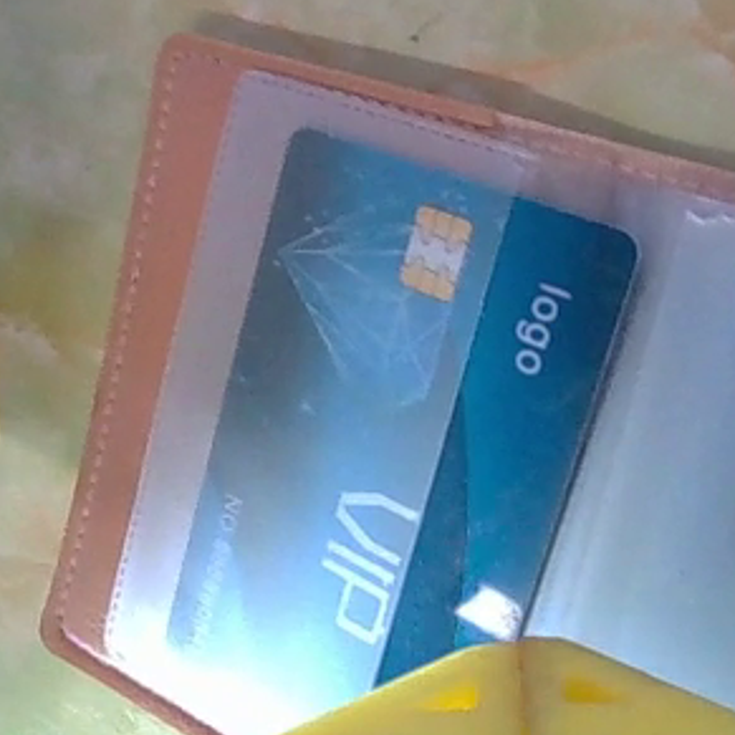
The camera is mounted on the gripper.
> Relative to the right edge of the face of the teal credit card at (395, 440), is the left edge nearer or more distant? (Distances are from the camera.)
More distant.
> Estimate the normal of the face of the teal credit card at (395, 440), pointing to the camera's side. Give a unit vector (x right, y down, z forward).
x=-0.54, y=0.06, z=-0.84
